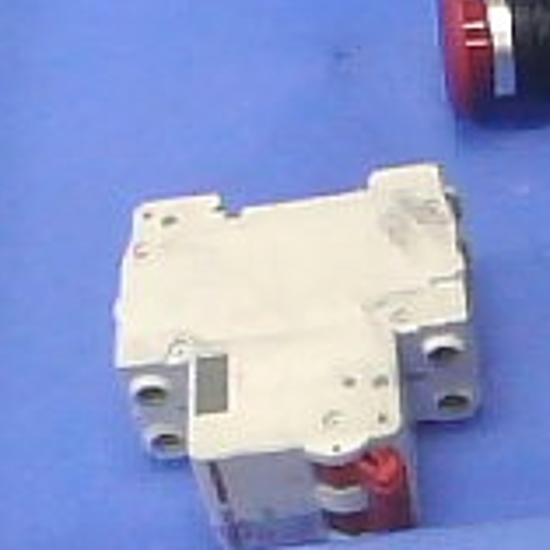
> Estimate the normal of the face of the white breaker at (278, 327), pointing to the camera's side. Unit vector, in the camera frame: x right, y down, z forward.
[-0.17, -0.59, -0.79]
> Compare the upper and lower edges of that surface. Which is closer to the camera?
the lower edge
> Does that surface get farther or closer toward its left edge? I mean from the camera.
farther
